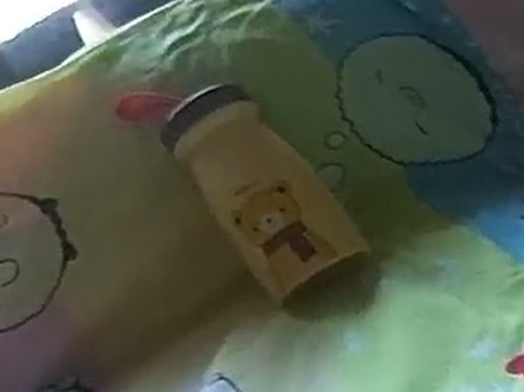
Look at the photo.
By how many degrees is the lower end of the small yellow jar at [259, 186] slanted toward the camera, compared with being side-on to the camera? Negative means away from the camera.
24

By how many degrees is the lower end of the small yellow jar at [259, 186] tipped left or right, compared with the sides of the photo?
38 degrees right

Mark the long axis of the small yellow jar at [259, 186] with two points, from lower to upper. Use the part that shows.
[327, 278] and [188, 98]

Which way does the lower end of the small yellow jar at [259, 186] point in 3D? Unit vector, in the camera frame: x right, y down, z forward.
x=0.53, y=0.75, z=-0.39

